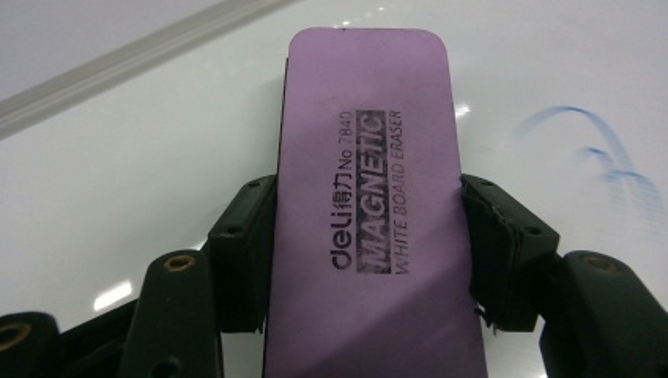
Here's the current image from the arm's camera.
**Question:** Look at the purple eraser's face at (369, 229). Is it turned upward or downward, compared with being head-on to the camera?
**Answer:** Upward.

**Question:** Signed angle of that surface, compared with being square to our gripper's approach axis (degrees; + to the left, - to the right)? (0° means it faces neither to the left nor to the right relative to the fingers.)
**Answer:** -1

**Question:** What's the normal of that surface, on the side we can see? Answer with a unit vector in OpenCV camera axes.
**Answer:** x=0.02, y=-0.34, z=-0.94

